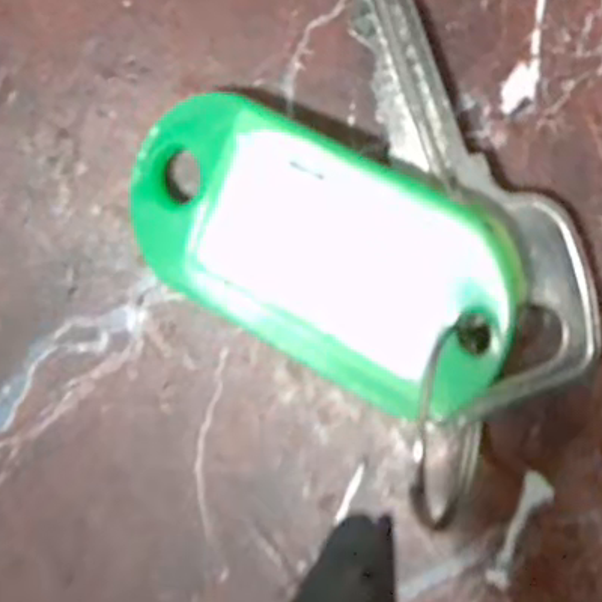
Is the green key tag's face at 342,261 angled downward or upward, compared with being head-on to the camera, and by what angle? Downward by 9°.
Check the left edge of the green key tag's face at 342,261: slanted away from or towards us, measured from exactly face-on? Away from us.
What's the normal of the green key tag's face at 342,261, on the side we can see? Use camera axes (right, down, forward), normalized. x=-0.44, y=0.17, z=-0.88
